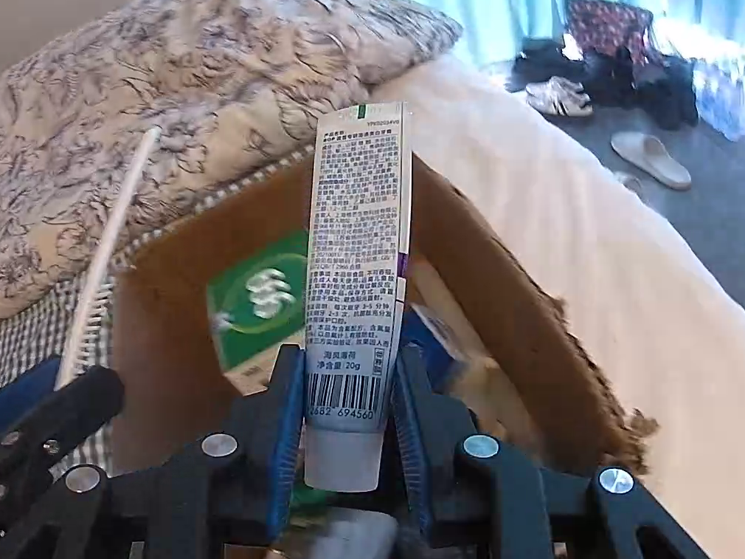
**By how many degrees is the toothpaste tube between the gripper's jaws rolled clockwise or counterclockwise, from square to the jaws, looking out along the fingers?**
Clockwise by 4°.

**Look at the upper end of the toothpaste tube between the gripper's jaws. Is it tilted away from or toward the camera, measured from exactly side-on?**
Away.

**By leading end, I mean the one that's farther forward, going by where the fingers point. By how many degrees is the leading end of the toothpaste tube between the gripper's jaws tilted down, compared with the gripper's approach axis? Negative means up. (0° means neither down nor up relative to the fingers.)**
-57

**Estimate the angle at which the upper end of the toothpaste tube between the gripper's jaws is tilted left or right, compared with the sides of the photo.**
Right by 3°.

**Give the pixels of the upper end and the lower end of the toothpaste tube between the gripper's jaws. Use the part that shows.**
(366, 100) and (344, 491)

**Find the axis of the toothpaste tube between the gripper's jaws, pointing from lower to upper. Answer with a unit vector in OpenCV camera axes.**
x=0.04, y=-0.97, z=0.24

